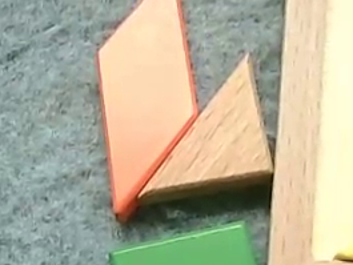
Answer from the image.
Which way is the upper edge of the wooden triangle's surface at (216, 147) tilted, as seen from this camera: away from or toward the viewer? away from the viewer
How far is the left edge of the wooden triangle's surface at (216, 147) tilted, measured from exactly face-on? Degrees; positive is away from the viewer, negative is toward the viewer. 2
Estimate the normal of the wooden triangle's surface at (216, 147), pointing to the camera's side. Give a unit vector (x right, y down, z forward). x=-0.10, y=-0.45, z=-0.89
